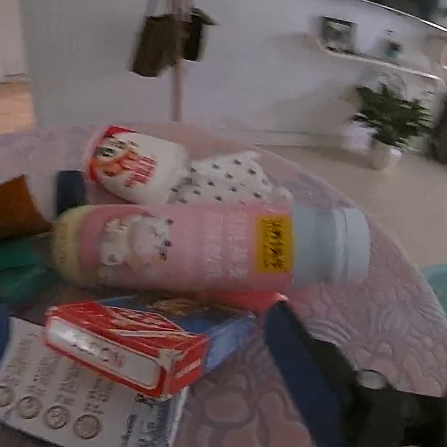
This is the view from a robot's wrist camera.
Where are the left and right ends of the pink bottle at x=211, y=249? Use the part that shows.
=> x=52, y=248 and x=369, y=245
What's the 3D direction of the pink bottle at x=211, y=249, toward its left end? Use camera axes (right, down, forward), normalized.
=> x=-0.99, y=0.02, z=0.15
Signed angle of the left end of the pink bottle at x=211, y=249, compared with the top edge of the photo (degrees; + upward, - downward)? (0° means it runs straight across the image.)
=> 0
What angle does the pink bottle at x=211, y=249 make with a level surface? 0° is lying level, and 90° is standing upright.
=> 13 deg.
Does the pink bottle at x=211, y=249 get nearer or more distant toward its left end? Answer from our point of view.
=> More distant.
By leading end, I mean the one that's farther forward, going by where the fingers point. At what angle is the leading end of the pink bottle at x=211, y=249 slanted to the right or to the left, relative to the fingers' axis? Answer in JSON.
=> {"direction": "left", "degrees": 69}
